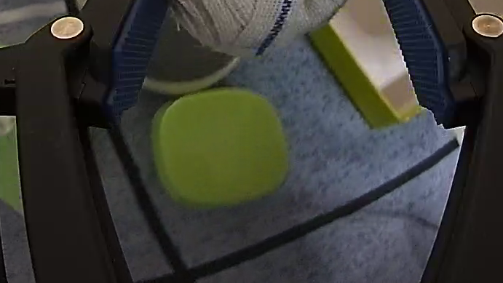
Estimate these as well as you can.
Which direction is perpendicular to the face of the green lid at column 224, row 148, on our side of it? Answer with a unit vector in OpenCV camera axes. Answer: (0.18, -0.02, -0.98)
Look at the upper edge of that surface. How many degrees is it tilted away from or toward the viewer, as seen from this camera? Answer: 0 deg
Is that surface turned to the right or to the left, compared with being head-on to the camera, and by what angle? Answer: 7 deg right
